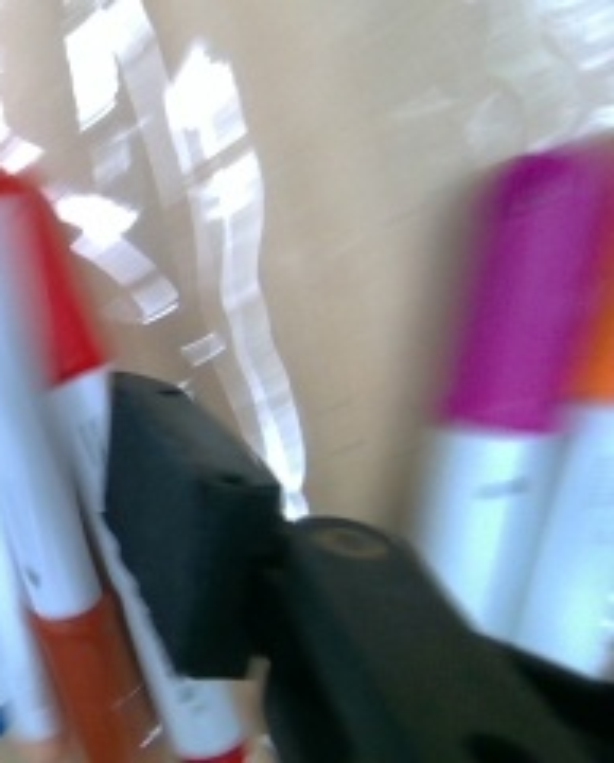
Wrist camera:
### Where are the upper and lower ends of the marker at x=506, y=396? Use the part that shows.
x=555, y=153 and x=462, y=626

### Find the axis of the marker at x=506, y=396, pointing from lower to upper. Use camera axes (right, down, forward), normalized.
x=0.13, y=-0.99, z=-0.10

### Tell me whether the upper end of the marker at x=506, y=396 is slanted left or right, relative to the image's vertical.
Right

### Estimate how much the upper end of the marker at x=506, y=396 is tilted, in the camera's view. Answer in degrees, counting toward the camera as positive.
6

